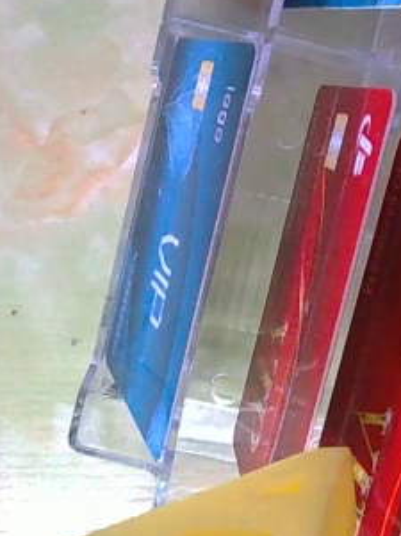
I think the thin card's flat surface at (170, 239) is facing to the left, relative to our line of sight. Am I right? yes
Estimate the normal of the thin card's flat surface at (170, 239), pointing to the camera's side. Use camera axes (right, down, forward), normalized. x=-0.93, y=-0.11, z=-0.36
